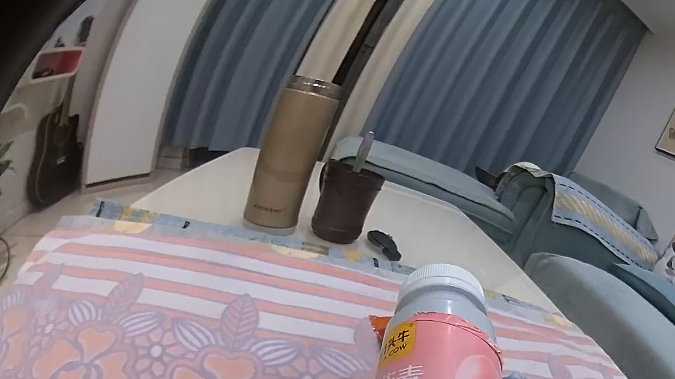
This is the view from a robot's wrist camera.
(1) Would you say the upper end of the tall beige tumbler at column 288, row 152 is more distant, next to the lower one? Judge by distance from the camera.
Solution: Nope
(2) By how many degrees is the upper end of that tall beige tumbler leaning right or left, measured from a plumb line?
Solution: Right by 1 degree
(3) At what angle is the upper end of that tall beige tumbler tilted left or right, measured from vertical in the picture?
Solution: Right by 19 degrees
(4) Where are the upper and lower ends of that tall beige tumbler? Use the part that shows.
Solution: column 318, row 79 and column 266, row 229
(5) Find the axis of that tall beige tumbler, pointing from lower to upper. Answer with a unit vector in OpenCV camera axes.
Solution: [0.31, -0.93, -0.21]
